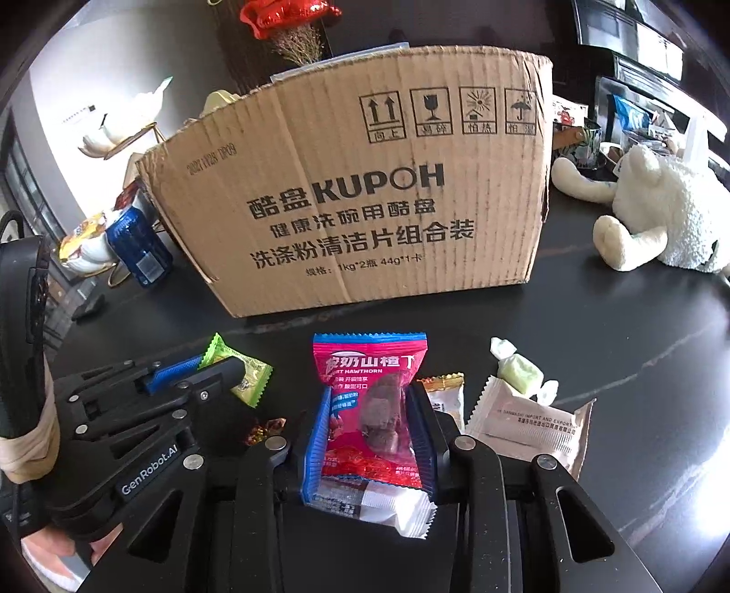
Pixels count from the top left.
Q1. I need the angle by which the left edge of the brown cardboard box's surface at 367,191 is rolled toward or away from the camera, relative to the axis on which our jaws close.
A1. 1° away from the camera

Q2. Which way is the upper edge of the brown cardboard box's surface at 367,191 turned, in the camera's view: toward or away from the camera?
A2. Toward the camera

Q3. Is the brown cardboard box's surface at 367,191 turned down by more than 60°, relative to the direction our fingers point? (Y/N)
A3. N

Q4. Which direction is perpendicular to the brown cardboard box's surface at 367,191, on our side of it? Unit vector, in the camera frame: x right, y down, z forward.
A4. (-0.03, 0.74, -0.67)

